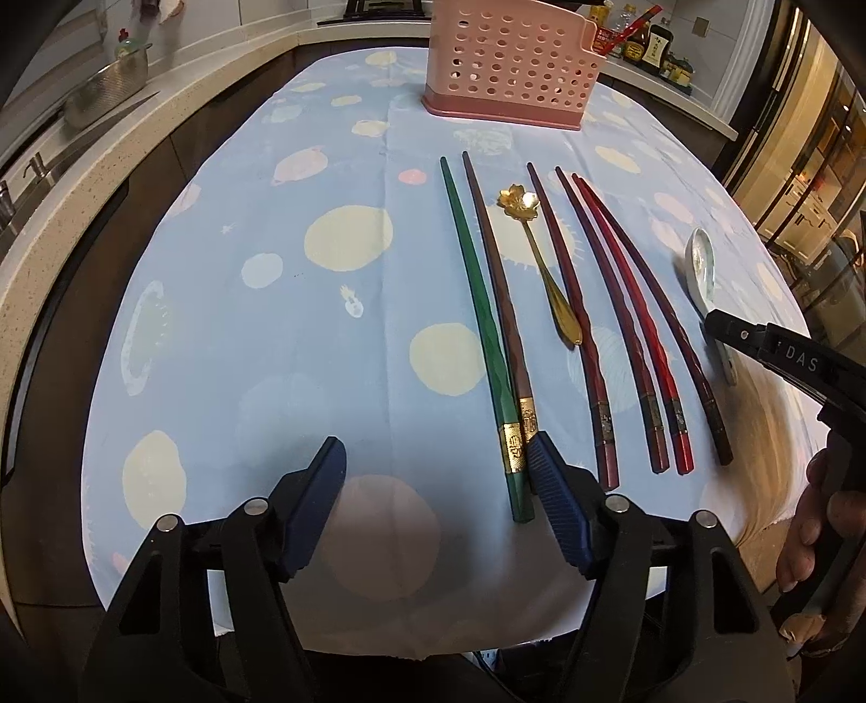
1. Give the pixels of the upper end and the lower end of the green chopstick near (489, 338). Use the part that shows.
(441, 157) and (525, 522)
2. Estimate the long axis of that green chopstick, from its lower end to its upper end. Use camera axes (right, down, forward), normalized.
x=-0.11, y=-0.88, z=0.47
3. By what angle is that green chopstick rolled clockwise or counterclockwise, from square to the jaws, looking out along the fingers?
9° CCW
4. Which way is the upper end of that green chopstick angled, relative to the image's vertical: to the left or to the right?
left
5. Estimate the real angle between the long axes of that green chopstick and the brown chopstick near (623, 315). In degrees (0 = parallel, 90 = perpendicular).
5°
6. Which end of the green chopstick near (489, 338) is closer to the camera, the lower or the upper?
lower
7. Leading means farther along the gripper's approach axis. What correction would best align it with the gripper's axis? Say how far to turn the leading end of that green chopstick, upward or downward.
turn it 46° down
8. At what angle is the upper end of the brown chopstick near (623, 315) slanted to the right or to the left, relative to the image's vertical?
19° left
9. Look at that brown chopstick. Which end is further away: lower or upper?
upper
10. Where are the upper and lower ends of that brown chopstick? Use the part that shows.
(556, 167) and (662, 472)
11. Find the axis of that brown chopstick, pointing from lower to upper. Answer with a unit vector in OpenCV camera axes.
x=-0.02, y=-0.88, z=0.47
